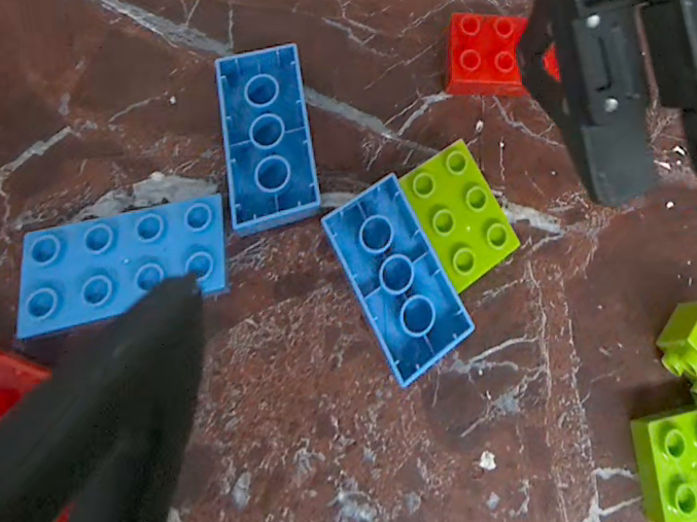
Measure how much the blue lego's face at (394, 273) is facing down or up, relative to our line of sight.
up by 7°

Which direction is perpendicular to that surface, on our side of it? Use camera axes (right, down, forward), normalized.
x=-0.01, y=-0.13, z=-0.99

